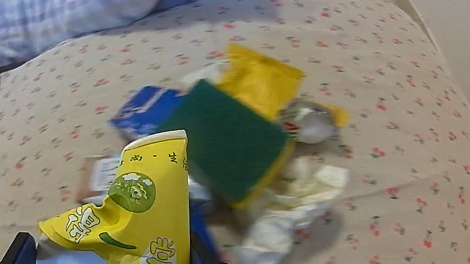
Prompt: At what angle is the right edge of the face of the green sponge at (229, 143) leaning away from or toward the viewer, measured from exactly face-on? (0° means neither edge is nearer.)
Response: 9° toward the viewer

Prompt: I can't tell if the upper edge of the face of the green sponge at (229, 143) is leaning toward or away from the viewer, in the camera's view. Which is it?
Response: away from the viewer

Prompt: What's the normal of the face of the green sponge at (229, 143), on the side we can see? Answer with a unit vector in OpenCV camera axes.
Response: [-0.14, -0.41, -0.90]

